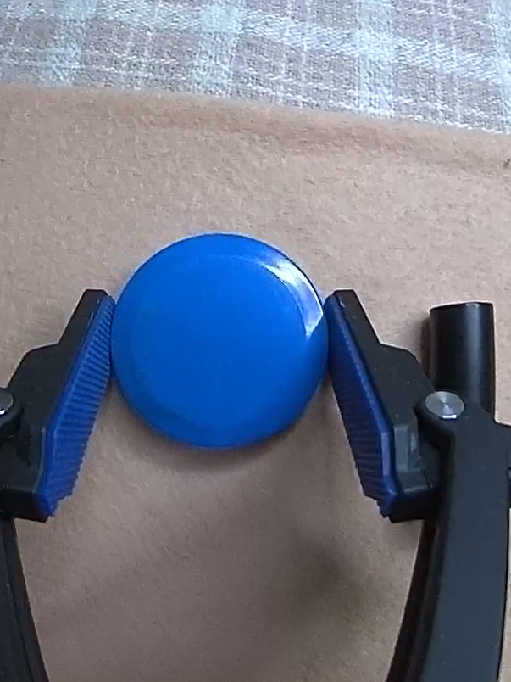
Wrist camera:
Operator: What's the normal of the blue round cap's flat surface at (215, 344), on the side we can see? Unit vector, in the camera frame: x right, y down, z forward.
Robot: x=0.00, y=0.06, z=-1.00
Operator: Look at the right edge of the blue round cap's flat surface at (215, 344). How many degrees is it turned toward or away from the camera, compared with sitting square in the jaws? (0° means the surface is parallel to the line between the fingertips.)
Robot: 5 degrees toward.
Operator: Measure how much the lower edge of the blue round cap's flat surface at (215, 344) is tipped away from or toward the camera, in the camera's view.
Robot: 4 degrees away.
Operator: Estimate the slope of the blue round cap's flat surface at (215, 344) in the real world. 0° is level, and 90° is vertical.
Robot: 6 degrees.
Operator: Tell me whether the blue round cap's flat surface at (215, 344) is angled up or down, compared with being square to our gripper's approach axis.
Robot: Up.
